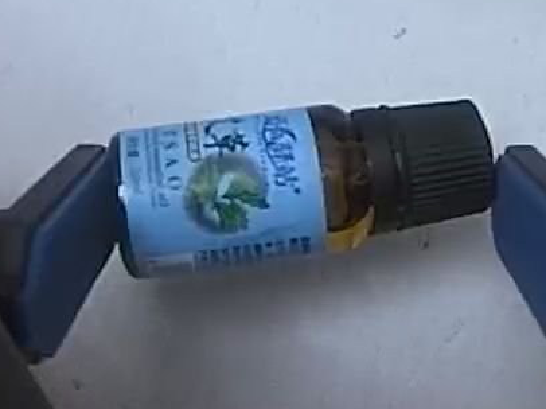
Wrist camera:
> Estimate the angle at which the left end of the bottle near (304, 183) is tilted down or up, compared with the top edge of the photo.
down by 9°
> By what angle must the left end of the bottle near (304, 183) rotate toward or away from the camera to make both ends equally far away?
turn it away from the camera by 8°
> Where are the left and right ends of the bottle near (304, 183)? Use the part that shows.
(114, 209) and (492, 151)
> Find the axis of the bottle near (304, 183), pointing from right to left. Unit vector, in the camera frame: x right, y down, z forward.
x=-0.98, y=0.15, z=-0.10
